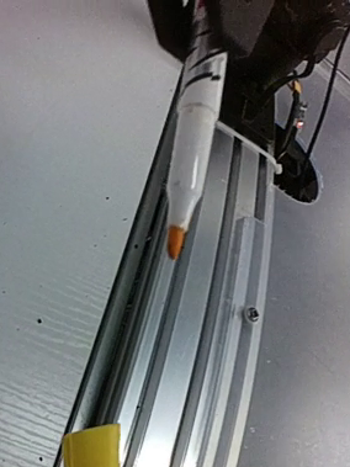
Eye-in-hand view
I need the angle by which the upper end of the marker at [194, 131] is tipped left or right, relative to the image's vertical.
8 degrees right

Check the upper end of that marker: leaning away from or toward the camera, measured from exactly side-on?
away from the camera

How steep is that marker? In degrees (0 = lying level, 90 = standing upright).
21 degrees

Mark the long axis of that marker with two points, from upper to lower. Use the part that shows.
[210, 1] and [174, 259]

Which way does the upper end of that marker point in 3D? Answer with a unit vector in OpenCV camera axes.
x=0.17, y=-0.97, z=0.19

